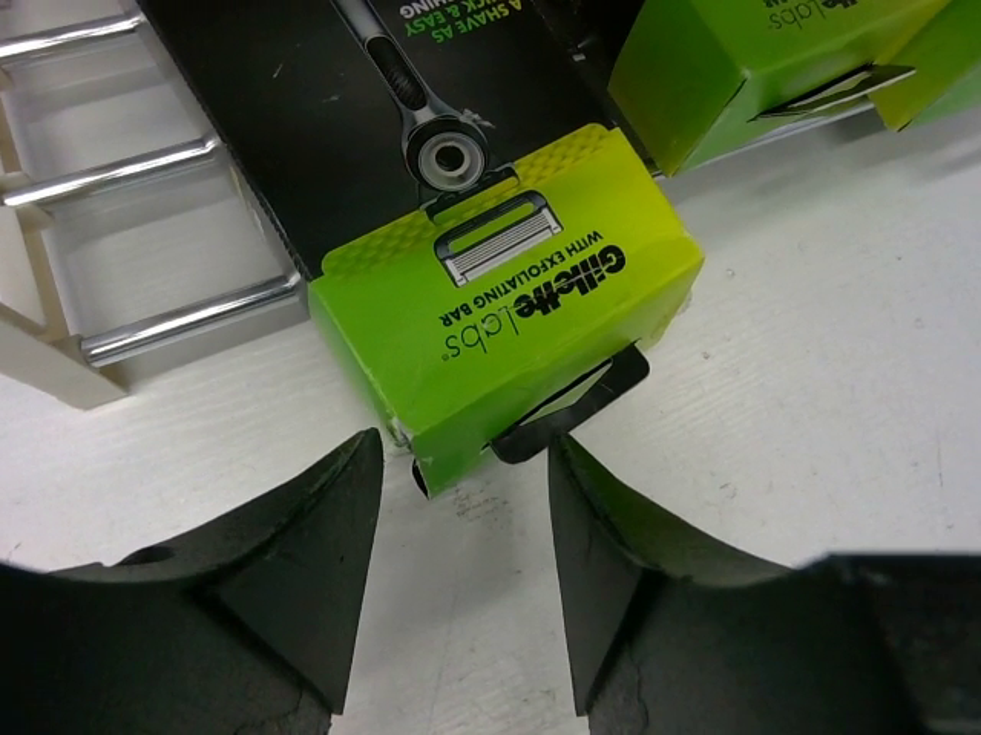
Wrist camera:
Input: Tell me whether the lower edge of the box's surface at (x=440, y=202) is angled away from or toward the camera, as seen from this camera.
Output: Toward
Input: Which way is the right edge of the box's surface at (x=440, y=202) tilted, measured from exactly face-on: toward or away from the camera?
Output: Away
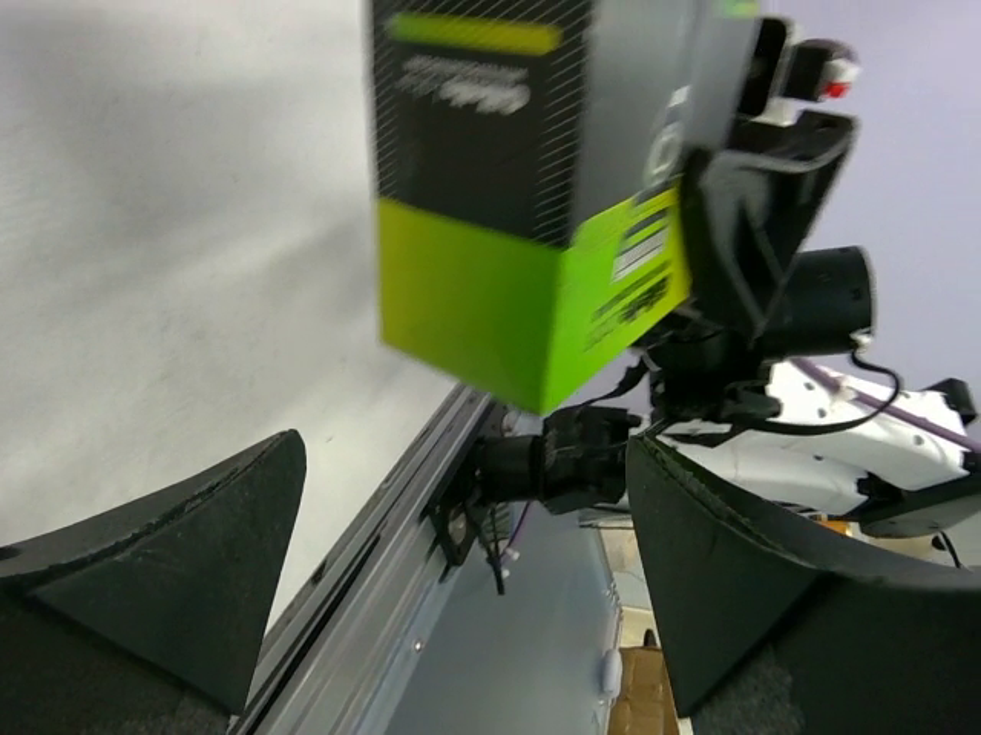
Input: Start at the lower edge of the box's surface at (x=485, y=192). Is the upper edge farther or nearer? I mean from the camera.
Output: Nearer
